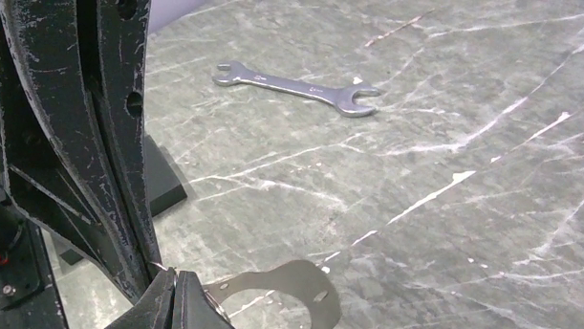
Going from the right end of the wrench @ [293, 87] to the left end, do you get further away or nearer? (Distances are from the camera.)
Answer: further away
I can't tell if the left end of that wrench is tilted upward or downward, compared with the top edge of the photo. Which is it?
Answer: up
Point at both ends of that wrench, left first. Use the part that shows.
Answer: [214, 69] and [376, 107]
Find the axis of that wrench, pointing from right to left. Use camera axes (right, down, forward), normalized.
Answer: x=-0.87, y=-0.31, z=0.38
